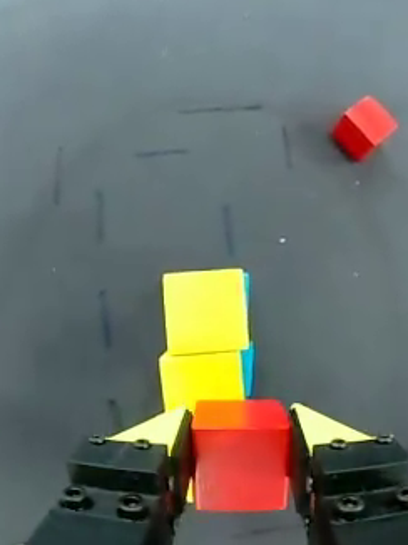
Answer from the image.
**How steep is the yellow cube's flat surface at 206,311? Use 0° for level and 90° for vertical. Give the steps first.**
Normal (right, down, forward): (0.00, -0.12, -0.99)
Up: (-0.02, -0.13, -0.99)
Result: 1°

